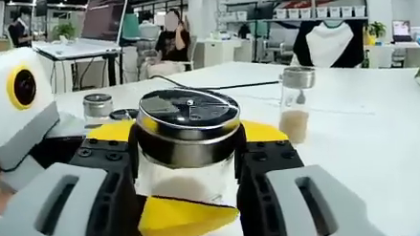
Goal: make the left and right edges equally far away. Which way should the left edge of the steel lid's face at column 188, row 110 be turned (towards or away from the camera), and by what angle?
Turn it away from the camera by 7°
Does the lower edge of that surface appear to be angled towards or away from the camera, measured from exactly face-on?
Towards
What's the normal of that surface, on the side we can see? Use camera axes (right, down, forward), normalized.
[0.09, -0.85, -0.52]
